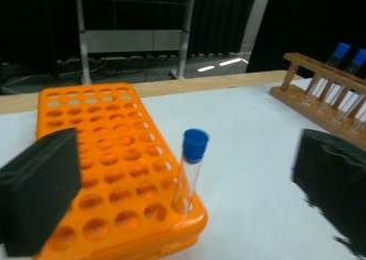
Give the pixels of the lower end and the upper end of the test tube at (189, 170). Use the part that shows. (180, 213) and (197, 129)
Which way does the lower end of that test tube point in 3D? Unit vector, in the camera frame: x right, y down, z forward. [-0.13, 0.80, 0.59]
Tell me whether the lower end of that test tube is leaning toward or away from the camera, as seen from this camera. Away from the camera
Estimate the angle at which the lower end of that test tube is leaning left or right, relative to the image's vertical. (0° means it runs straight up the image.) Left by 12 degrees
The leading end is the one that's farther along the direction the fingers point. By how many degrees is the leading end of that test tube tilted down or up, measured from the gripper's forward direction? Down by 71 degrees
